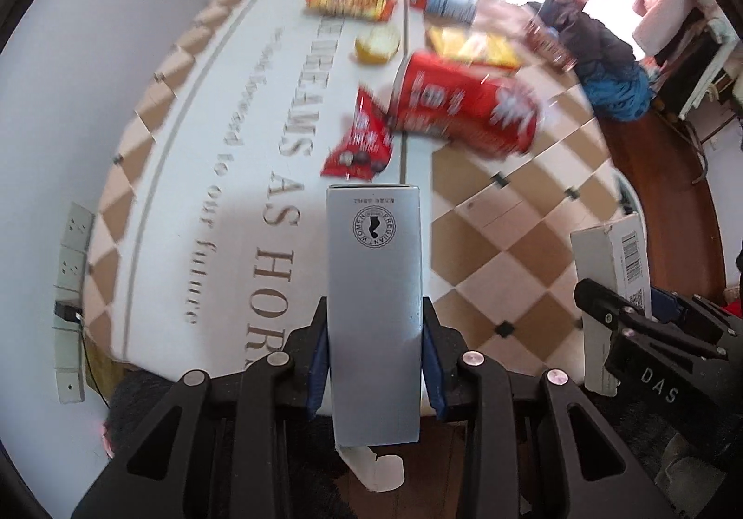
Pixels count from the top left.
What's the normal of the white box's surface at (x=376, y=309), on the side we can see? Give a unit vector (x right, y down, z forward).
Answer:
(0.02, -0.03, -1.00)
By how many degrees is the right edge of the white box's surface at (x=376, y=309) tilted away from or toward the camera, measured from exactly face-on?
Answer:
2° away from the camera
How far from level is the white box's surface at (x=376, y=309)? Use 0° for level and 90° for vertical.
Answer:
9°
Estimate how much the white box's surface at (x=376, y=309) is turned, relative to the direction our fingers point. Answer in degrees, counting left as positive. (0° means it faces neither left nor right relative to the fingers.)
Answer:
-1
